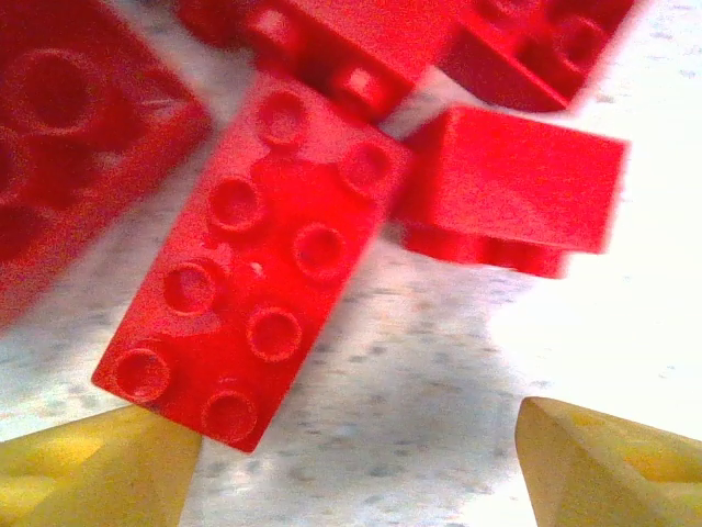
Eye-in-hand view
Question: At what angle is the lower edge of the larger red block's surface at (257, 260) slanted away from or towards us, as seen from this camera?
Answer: away from us by 6 degrees

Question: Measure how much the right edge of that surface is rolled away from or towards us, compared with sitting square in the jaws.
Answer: away from us by 6 degrees

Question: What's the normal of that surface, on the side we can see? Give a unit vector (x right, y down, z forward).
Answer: [0.09, 0.11, -0.99]

